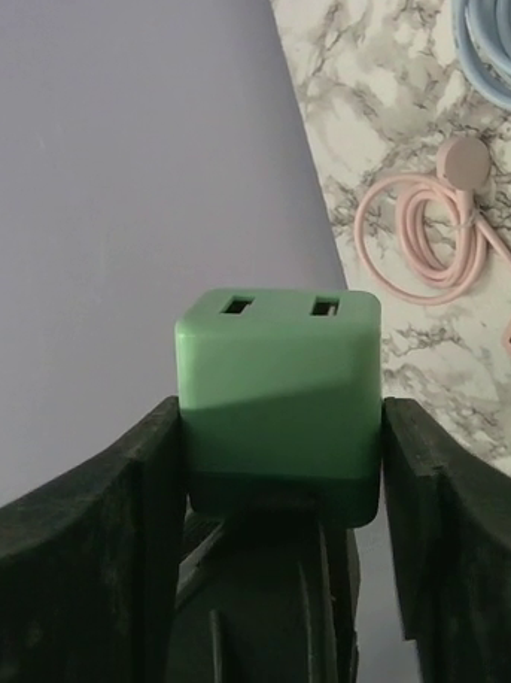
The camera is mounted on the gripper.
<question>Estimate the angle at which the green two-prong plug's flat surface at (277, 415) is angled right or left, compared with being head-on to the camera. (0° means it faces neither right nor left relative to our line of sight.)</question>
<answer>Left by 7°.</answer>
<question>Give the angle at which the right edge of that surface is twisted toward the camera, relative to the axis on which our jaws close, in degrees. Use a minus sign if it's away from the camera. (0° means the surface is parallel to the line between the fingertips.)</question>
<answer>4</answer>
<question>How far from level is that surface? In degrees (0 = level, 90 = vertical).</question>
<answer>60°.</answer>
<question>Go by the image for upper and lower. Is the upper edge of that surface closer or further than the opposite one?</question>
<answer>Closer.</answer>
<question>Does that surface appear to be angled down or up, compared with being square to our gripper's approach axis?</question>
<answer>Up.</answer>
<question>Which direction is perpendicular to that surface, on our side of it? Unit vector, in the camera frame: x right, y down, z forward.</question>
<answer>[-0.15, 0.27, -0.95]</answer>
